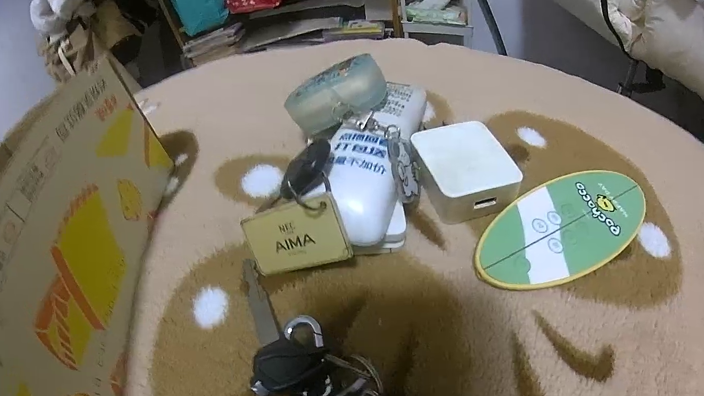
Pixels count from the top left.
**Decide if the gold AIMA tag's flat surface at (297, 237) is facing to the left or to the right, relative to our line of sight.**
to the left

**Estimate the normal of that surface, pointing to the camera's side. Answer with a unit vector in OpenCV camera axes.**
x=-0.36, y=0.10, z=-0.93

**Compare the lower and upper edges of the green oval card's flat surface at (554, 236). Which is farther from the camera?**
the upper edge

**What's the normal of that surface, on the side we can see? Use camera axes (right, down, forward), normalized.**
x=-0.17, y=-0.65, z=-0.74

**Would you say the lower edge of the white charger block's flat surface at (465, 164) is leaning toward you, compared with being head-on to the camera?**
yes

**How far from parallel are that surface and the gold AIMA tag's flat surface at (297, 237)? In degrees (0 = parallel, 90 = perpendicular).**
43 degrees

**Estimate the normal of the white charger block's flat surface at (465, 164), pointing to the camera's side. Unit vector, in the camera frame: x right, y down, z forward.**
x=-0.19, y=-0.61, z=-0.77

